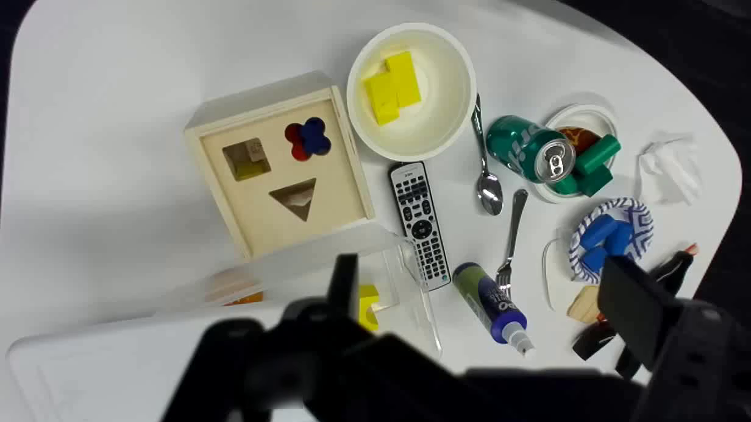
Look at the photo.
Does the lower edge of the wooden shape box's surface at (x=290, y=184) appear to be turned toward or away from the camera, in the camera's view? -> away
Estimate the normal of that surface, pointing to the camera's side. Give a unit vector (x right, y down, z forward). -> x=0.21, y=0.36, z=-0.91
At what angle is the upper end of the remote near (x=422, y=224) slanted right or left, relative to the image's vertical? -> left by 18 deg
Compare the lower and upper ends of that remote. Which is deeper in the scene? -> lower
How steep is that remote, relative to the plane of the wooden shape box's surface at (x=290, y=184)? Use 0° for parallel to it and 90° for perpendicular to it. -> 2 deg
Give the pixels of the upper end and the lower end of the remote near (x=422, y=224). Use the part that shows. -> (x=402, y=162) and (x=442, y=287)
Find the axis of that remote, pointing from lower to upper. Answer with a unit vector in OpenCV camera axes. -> x=-0.31, y=-0.84, z=-0.45
